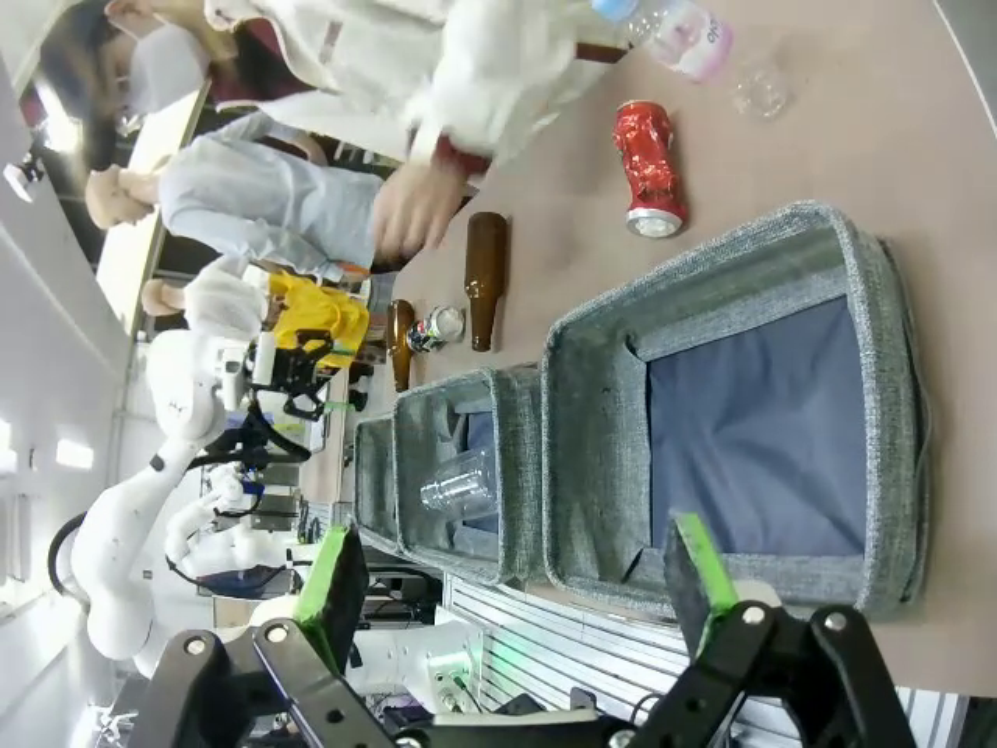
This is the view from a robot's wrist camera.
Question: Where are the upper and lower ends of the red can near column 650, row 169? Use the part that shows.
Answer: column 637, row 100 and column 661, row 237

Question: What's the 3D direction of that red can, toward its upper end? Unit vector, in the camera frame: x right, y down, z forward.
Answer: (-0.03, -0.98, 0.22)

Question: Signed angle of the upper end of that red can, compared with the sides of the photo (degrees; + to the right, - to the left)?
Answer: -10

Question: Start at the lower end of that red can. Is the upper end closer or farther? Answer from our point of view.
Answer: Farther.

